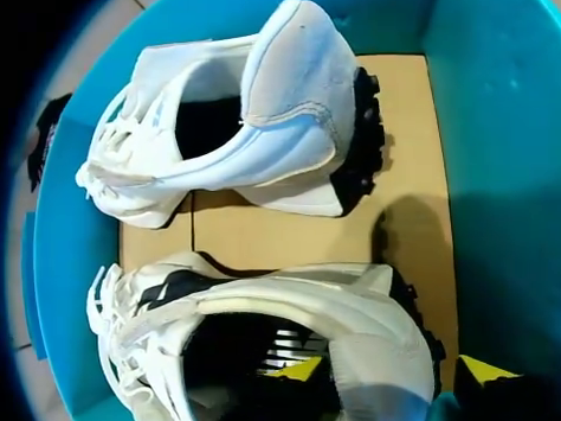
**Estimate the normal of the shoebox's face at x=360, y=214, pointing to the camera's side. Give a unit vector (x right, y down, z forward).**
[-0.39, -0.17, -0.91]

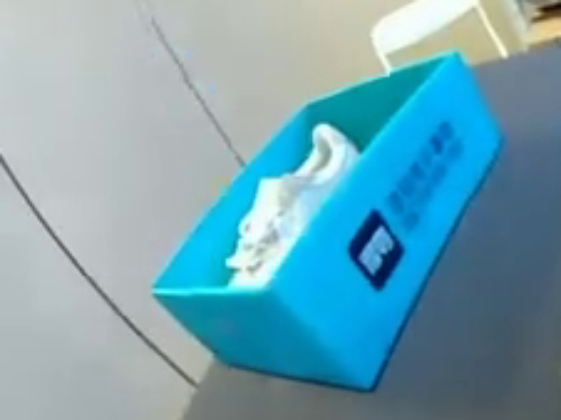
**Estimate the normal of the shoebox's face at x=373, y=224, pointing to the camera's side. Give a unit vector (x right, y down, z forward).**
[0.55, -0.11, -0.83]

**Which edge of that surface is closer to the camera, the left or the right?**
Left.

